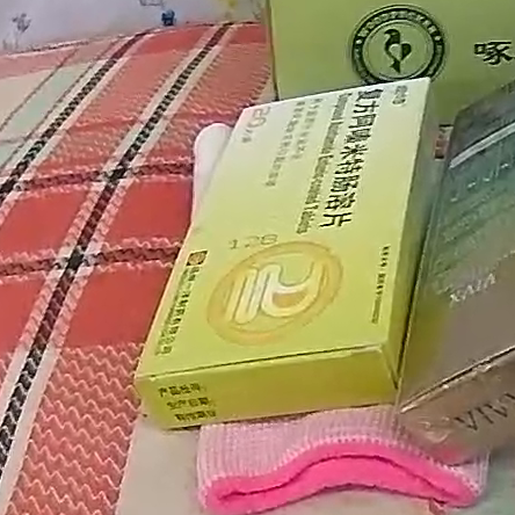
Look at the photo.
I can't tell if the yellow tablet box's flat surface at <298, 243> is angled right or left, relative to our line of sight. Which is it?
left
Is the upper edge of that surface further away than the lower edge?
yes
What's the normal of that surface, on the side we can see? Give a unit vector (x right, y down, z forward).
x=-0.33, y=-0.74, z=-0.58
